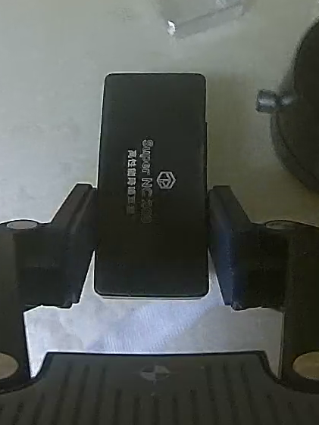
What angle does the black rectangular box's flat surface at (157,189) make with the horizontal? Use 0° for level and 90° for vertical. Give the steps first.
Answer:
Normal (right, down, forward): [0.01, -0.30, -0.95]
Up: [0.01, -0.22, -0.97]
Result: 4°
